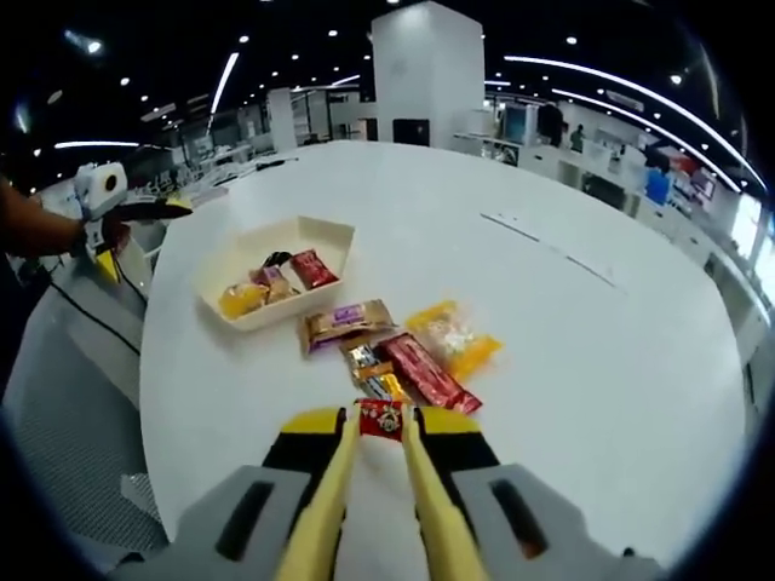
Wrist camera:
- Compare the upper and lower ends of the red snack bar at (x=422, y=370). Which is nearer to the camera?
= The lower end
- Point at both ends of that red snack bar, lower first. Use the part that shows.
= (x=455, y=405) and (x=389, y=335)
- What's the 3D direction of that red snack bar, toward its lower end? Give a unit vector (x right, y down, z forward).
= x=0.56, y=0.52, z=-0.64
